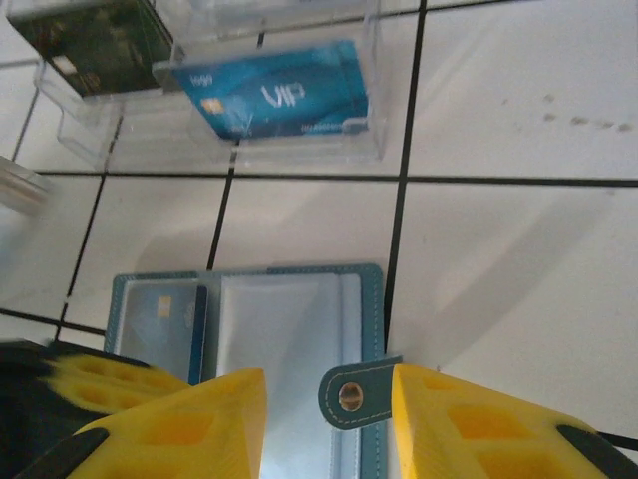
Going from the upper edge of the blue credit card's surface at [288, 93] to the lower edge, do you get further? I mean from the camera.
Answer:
Yes.
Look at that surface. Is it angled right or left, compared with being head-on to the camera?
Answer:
Left.
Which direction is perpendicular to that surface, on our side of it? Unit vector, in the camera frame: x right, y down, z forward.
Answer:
x=-0.19, y=0.88, z=-0.43
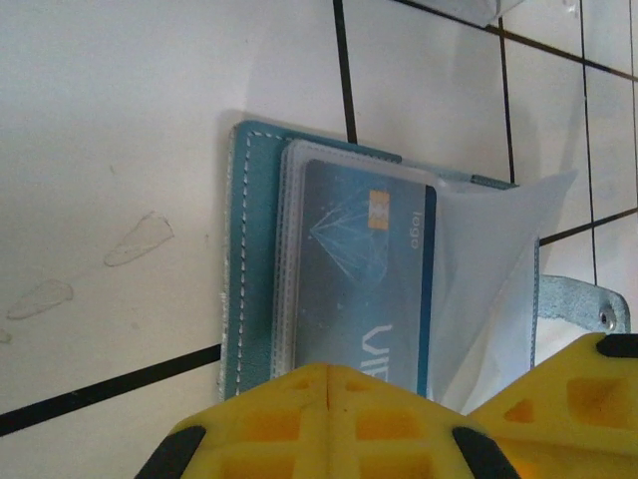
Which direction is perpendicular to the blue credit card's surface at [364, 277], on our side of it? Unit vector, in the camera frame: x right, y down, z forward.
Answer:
x=0.60, y=0.00, z=-0.80
